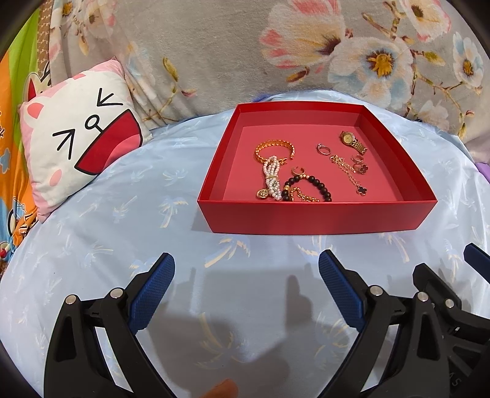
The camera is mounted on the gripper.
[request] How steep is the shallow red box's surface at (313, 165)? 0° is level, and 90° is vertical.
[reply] 8 deg
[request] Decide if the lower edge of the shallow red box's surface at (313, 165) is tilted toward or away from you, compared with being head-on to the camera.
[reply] Toward
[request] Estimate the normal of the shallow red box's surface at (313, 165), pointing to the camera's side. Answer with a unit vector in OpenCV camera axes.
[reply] [-0.14, -0.66, -0.74]
